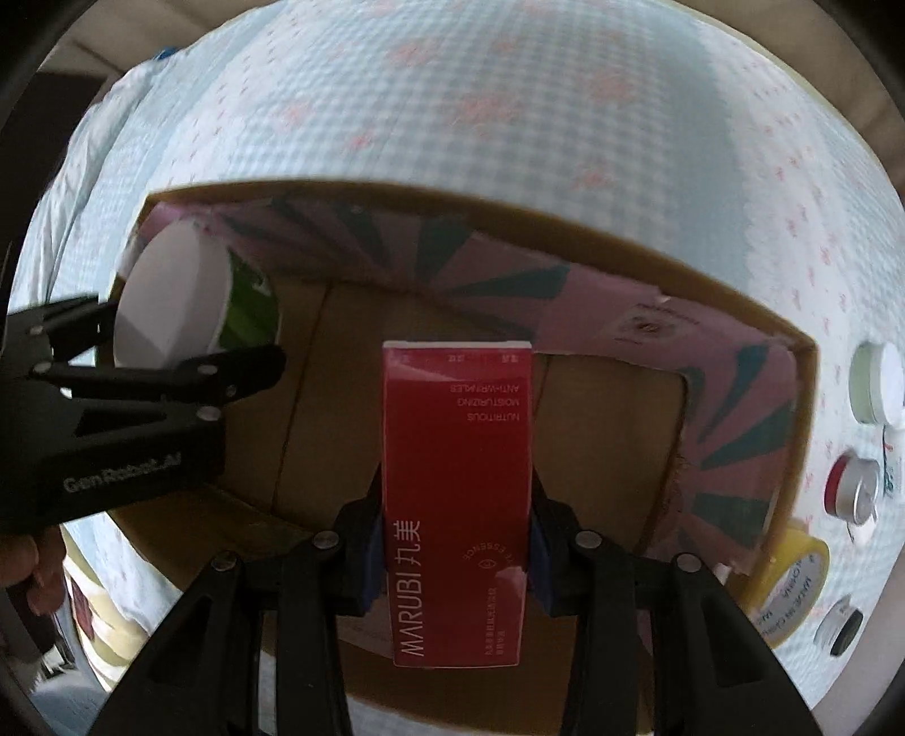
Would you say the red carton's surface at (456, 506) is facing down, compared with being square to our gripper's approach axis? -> no
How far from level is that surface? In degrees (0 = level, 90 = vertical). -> 8°
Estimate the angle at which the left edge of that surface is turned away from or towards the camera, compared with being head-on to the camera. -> away from the camera by 1°
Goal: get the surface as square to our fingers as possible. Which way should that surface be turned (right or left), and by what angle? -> turn it right by 1°
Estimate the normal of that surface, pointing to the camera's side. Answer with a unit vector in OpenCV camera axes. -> (-0.02, -0.17, -0.98)
